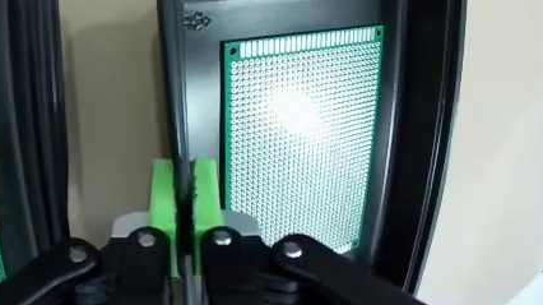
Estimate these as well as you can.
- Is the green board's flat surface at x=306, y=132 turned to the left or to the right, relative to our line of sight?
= Right.
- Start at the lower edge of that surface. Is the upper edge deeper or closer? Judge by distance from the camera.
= Closer.
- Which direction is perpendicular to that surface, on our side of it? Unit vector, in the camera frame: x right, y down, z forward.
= [0.49, 0.39, -0.78]
